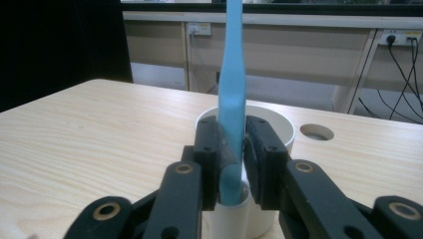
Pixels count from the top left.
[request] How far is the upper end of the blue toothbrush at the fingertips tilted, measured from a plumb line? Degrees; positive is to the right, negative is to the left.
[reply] -2
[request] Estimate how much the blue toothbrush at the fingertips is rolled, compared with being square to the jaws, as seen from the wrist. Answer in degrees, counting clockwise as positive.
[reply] 1
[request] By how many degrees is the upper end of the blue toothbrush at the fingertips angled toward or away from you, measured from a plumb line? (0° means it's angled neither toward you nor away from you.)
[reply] Away by 28 degrees
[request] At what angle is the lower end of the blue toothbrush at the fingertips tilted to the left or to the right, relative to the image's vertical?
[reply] Left by 1 degree
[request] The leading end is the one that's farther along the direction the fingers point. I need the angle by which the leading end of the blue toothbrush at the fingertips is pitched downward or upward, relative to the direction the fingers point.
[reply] Up by 73 degrees
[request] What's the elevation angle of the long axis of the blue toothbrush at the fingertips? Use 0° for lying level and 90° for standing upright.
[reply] 62 degrees
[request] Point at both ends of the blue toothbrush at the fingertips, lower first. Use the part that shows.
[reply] x=231, y=205 and x=234, y=0
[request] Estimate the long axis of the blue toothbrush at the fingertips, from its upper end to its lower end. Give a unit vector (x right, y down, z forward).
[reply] (-0.02, 1.00, 0.02)
